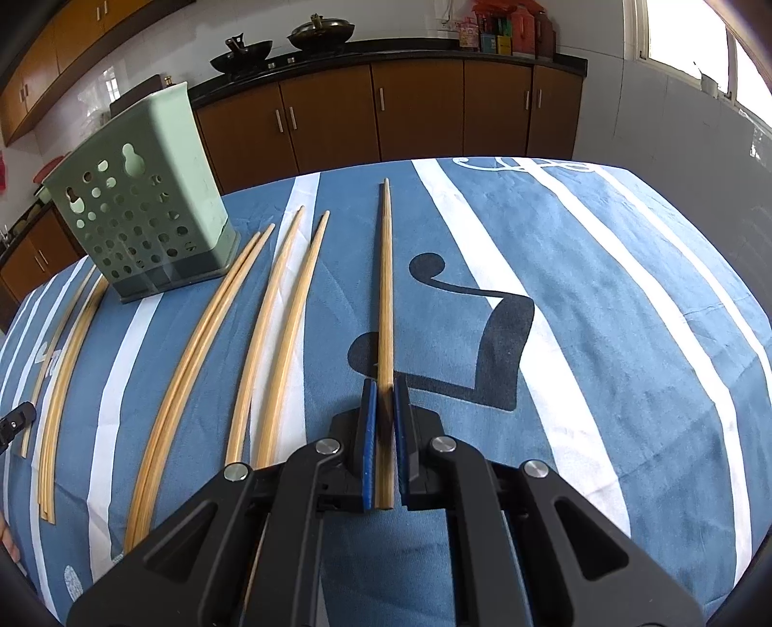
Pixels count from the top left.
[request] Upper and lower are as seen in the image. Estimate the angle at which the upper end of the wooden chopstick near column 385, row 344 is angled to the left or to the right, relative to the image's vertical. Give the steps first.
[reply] Ends: upper column 387, row 178; lower column 384, row 509
Result: 0 deg
